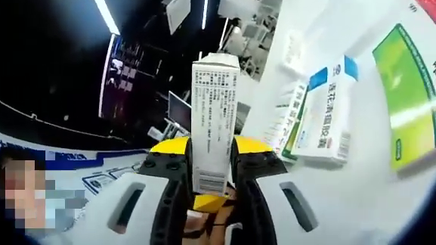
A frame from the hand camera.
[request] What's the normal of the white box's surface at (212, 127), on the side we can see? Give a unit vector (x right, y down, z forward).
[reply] (-0.07, 0.45, -0.89)
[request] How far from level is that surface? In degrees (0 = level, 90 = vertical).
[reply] 88 degrees
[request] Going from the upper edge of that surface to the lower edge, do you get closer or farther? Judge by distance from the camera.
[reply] Farther
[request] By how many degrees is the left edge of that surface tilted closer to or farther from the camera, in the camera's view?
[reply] Farther by 7 degrees
